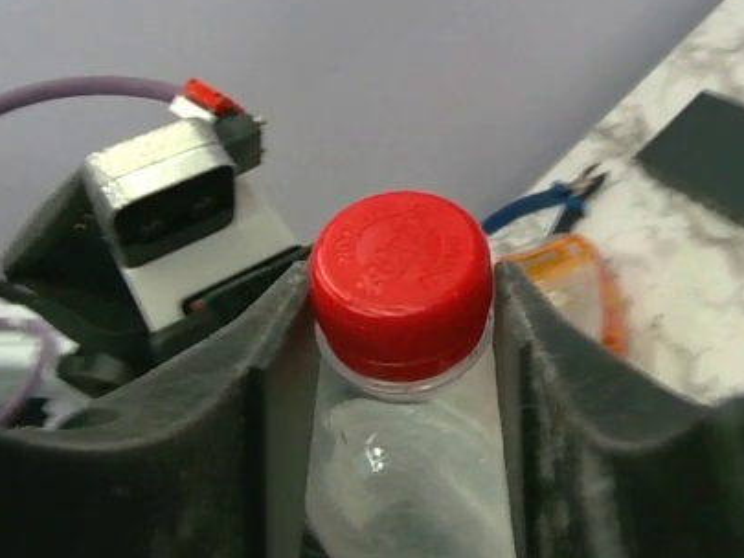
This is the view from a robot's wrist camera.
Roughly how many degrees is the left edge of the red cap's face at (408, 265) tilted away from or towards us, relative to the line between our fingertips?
away by 1°
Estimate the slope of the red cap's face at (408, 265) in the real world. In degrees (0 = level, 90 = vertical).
32°
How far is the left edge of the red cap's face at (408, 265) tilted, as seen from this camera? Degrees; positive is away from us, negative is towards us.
6
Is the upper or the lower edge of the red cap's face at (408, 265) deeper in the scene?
upper
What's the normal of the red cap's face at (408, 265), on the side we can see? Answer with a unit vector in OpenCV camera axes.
x=-0.11, y=-0.62, z=-0.77
